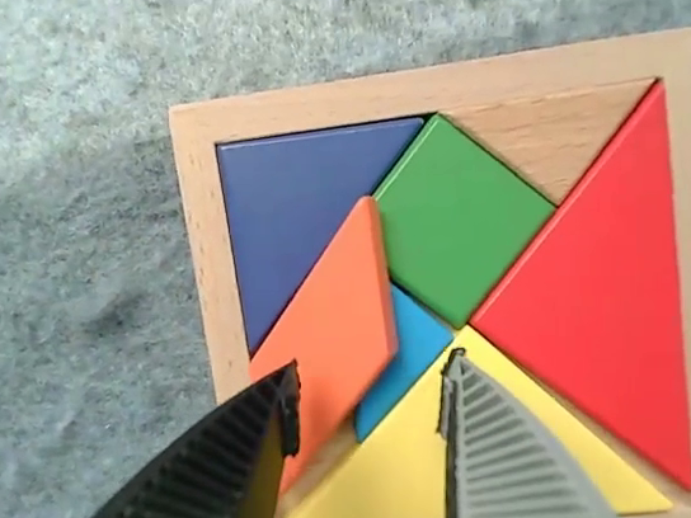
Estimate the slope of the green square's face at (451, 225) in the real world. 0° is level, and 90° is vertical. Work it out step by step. Normal (right, down, forward): (-0.01, 0.04, -1.00)
Up: (0.00, 0.05, -1.00)
Result: 1°.
